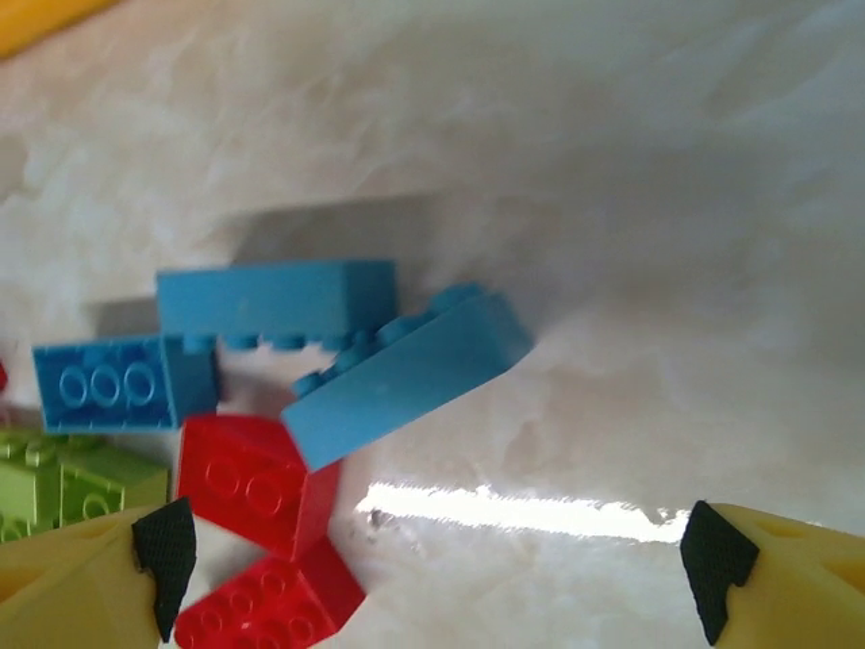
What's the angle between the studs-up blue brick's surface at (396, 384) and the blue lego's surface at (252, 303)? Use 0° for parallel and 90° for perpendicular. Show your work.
Normal (right, down, forward): (-0.35, 0.12, -0.93)
Other normal: (-0.33, 0.10, -0.94)
Result: 2°
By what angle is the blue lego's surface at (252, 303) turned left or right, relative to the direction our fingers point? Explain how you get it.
Normal (right, down, forward): (-0.33, 0.10, -0.94)
Fingers: (0.00, -0.43, 0.91)
Result: left by 21°
